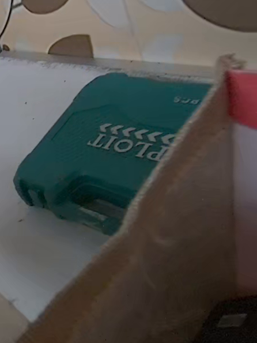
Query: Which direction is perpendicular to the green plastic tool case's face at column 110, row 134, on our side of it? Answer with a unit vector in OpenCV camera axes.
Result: (-0.20, -0.63, -0.75)
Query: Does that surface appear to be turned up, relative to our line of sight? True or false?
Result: True
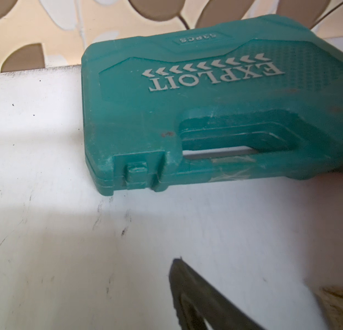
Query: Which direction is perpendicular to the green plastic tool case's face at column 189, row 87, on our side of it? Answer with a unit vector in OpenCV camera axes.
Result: (0.26, -0.56, -0.78)
